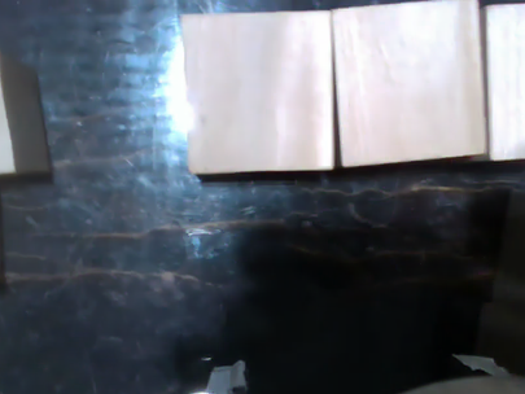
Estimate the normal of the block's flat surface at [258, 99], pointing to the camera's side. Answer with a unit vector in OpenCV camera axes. (0.06, 0.03, -1.00)
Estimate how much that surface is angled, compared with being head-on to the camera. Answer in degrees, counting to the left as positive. -3
